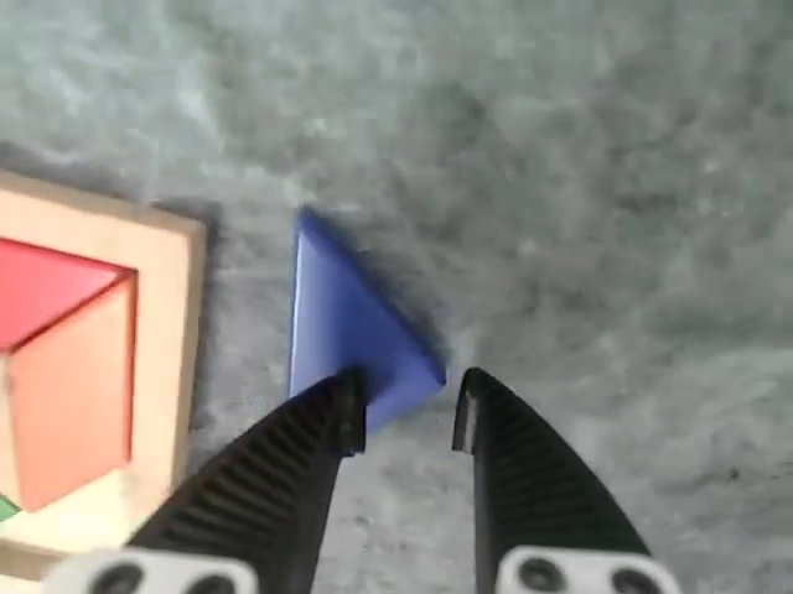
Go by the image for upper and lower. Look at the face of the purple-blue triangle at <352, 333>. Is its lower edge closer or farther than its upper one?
Farther
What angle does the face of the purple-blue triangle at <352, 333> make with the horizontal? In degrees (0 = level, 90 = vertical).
1 degree
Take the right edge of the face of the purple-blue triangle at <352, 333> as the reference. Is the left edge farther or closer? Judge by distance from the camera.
Farther
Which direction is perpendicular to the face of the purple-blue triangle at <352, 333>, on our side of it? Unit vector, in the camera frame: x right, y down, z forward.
(-0.07, 0.51, -0.86)
